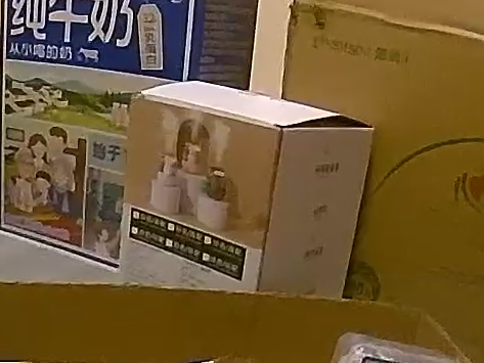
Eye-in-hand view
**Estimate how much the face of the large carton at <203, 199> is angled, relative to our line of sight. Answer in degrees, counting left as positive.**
39

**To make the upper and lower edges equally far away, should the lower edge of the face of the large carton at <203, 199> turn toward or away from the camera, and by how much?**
turn it toward the camera by 9°

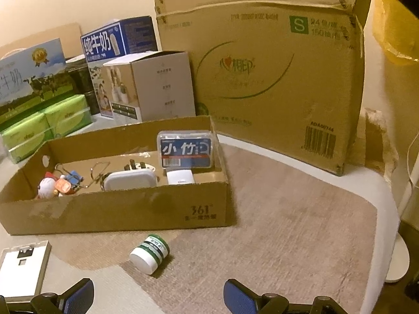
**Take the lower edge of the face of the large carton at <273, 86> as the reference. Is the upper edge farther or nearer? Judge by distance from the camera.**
nearer

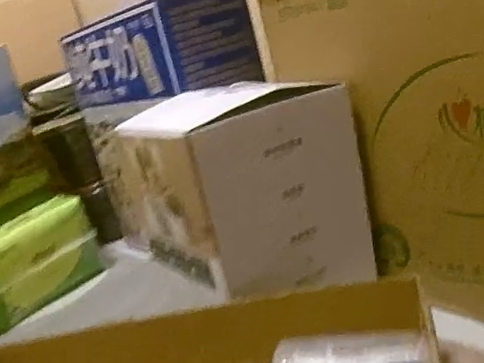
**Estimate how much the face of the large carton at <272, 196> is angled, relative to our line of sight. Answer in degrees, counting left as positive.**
-35

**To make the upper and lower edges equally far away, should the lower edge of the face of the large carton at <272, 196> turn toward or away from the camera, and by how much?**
turn it toward the camera by 9°

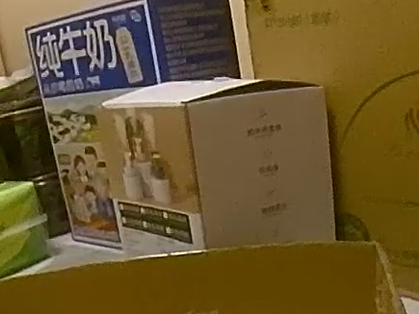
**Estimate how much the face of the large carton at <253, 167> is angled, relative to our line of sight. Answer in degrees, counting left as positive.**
-39

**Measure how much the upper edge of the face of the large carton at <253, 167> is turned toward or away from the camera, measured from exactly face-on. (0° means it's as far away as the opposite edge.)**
toward by 5°

